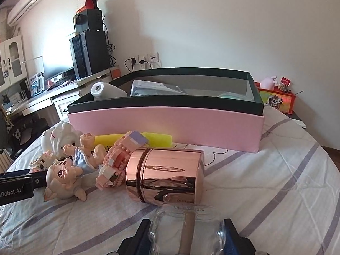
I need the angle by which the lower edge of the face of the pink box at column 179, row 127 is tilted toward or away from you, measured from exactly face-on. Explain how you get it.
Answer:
Normal (right, down, forward): x=-0.34, y=0.43, z=-0.84
Result: 27° away
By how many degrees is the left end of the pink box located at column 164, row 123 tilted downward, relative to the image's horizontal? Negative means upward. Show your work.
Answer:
Ends: left column 67, row 121; right column 261, row 138
Result: -5
